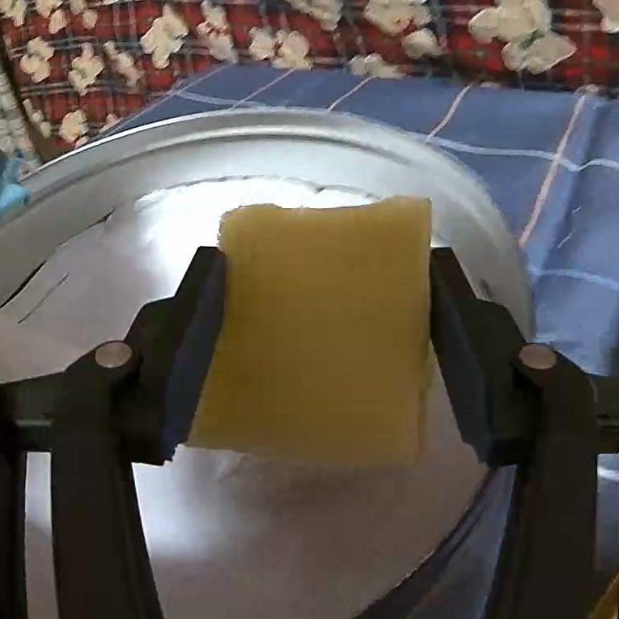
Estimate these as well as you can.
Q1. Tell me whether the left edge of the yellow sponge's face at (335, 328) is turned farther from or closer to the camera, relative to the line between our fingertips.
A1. farther

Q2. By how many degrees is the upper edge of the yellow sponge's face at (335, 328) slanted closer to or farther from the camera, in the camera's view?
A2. 8° farther

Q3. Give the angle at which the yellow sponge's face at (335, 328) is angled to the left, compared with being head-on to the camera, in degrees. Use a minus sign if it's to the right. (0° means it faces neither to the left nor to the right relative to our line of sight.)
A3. 12

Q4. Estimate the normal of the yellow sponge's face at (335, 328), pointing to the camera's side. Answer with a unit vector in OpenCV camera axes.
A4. x=-0.26, y=-0.17, z=-0.95

